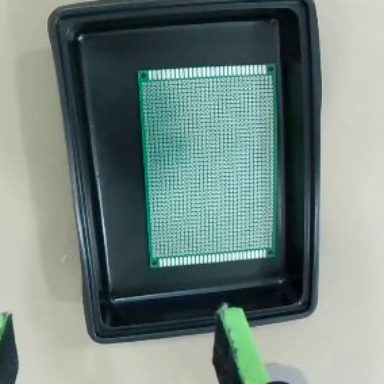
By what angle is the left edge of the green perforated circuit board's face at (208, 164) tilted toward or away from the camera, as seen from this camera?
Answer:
toward by 10°
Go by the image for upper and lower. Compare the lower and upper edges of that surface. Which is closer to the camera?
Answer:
upper
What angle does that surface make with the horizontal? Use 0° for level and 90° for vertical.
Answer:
1°
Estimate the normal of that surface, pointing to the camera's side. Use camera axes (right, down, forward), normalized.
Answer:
[0.14, 0.28, -0.95]
